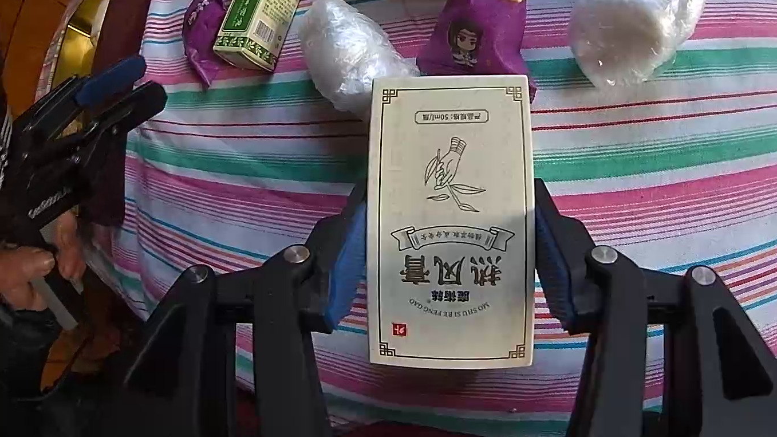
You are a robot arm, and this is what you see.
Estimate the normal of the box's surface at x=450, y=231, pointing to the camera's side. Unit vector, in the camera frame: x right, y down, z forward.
x=-0.25, y=-0.02, z=-0.97

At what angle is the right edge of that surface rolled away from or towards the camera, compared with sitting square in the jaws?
5 degrees towards

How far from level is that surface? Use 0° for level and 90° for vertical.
9 degrees

